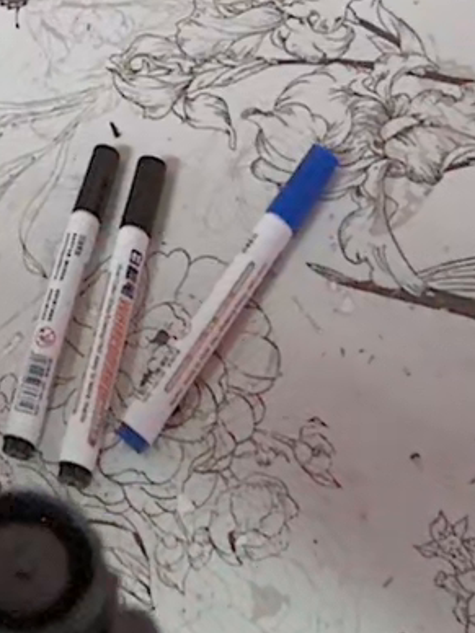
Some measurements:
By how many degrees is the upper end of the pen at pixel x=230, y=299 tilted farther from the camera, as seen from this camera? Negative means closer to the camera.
13
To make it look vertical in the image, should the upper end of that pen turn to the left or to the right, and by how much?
turn it to the left by 33°
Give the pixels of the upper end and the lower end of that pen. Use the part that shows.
x=328, y=150 and x=131, y=449
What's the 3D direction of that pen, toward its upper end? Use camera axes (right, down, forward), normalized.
(0.56, -0.80, 0.21)
